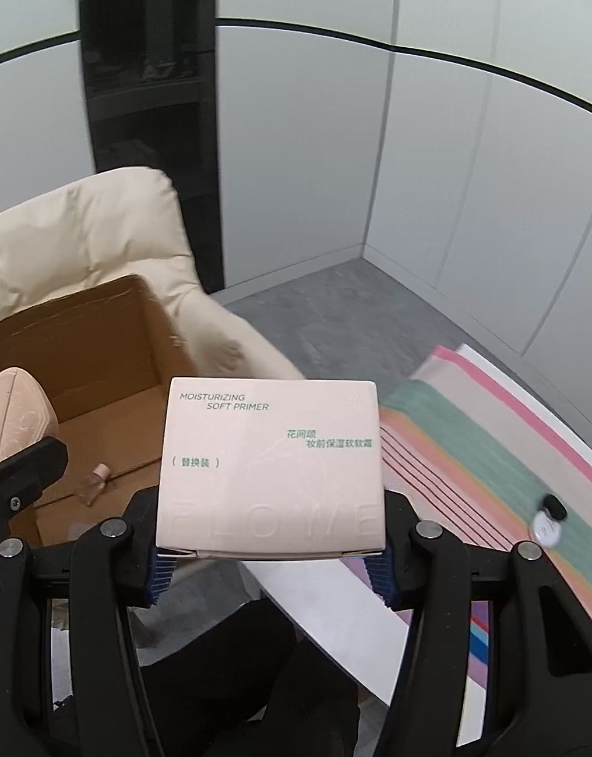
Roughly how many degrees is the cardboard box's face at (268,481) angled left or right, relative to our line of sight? 7° right
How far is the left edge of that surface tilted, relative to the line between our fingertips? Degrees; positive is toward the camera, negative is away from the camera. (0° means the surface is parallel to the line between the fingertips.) 6
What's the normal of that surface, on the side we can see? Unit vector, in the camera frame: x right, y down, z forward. (0.18, -0.41, -0.89)
